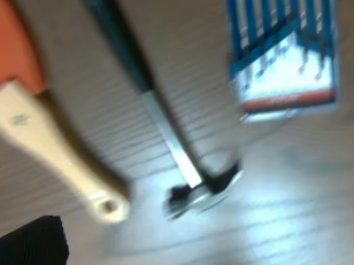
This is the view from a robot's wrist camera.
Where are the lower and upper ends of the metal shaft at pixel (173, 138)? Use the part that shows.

(198, 185) and (148, 91)

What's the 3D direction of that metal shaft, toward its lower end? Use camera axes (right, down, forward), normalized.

[0.45, 0.86, 0.26]

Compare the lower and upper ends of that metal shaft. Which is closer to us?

the upper end

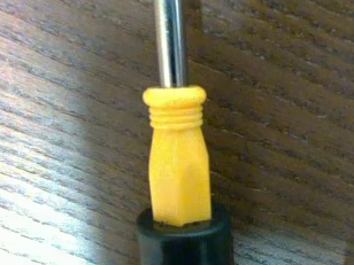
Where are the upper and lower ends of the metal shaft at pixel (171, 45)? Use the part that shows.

(167, 0) and (175, 86)

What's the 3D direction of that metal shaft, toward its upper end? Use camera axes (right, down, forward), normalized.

[-0.09, -0.99, -0.12]

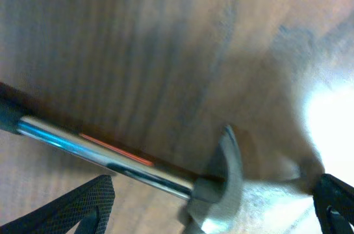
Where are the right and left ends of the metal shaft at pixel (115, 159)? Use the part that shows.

(192, 189) and (19, 121)

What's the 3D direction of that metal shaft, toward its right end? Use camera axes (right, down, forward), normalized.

[0.92, 0.38, -0.09]

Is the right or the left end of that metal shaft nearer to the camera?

the right end

